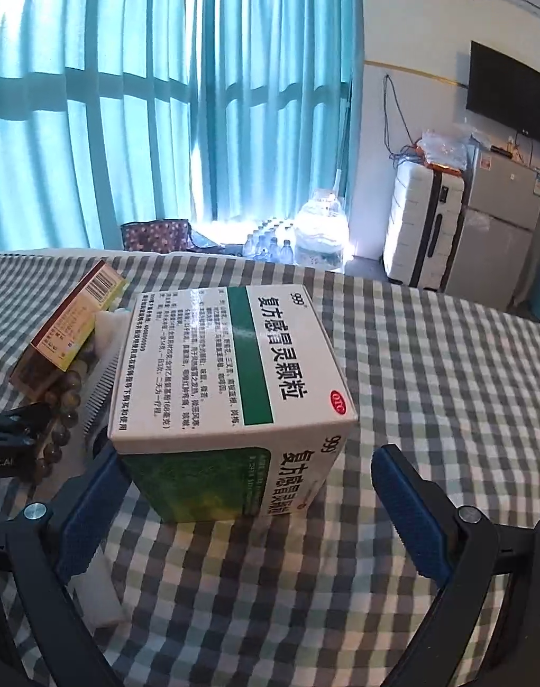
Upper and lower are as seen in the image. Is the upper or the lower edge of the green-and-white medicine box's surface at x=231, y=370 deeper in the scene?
upper

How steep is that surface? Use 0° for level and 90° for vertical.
2°

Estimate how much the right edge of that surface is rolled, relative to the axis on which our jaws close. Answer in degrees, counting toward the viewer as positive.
0

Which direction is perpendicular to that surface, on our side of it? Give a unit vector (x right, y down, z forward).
(0.05, -0.72, -0.70)

